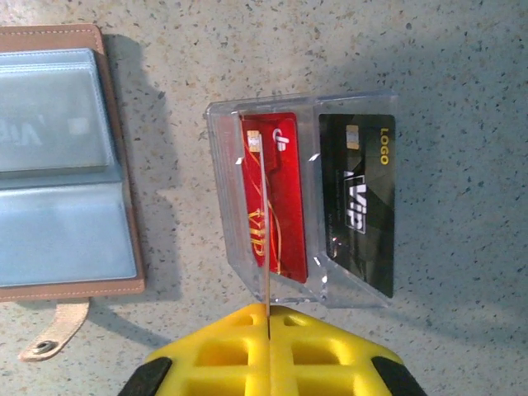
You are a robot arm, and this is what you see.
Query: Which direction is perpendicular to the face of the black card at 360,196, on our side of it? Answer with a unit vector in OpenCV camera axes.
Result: (-0.90, 0.22, -0.38)
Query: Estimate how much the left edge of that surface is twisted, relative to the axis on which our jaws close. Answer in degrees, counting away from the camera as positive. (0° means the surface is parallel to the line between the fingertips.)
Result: 64
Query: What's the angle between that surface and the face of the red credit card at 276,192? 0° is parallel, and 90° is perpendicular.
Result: 22 degrees.
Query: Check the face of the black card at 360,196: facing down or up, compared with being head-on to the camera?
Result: Down.
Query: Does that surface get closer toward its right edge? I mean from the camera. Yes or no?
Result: Yes.
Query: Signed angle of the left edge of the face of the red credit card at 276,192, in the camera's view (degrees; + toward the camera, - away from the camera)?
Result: -42
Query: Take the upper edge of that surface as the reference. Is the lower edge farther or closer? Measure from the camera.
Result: Farther.
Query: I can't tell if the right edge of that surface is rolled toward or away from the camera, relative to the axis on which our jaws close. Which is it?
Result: Toward.
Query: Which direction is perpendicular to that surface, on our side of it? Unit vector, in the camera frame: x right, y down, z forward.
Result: (-0.67, 0.29, -0.68)
